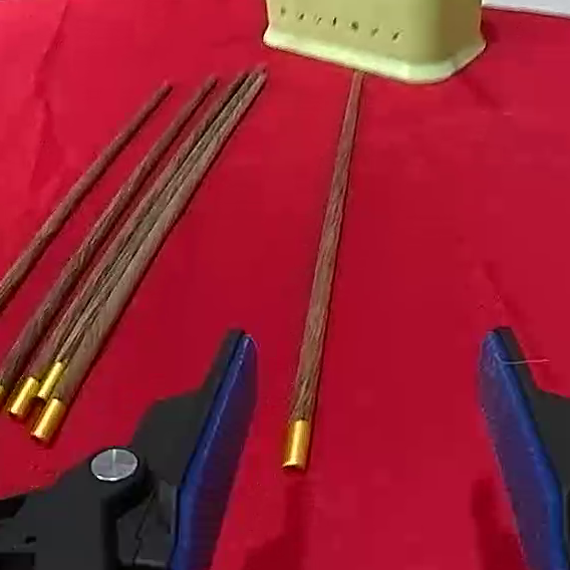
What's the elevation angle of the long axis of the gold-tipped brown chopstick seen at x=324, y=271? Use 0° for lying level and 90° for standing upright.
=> 1 degree
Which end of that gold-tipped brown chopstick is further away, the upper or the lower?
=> upper
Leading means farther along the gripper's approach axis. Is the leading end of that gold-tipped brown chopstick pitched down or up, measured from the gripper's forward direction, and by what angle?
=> up by 22 degrees
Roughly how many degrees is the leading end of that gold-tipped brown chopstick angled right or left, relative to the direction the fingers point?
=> right by 4 degrees
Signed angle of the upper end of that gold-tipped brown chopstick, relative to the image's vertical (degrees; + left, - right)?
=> -9
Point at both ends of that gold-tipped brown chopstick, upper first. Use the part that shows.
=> x=358, y=73 and x=293, y=469
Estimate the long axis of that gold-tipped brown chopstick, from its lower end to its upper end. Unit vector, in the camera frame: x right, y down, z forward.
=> (0.16, -0.71, 0.69)
